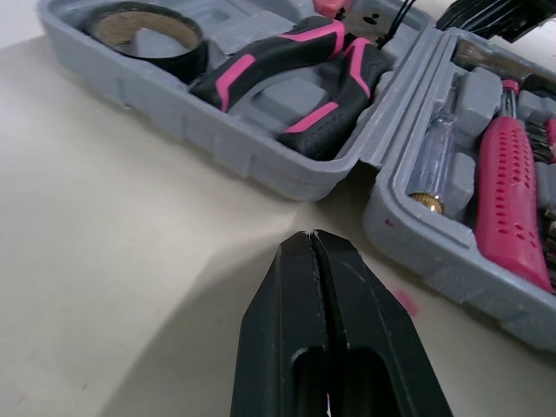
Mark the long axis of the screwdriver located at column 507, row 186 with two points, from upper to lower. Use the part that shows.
column 499, row 81 and column 514, row 290

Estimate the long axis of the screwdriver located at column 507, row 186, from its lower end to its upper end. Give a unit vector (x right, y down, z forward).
[0.41, -0.63, 0.66]

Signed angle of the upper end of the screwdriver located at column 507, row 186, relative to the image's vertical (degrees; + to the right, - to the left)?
-4

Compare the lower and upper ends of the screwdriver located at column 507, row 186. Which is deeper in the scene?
Upper

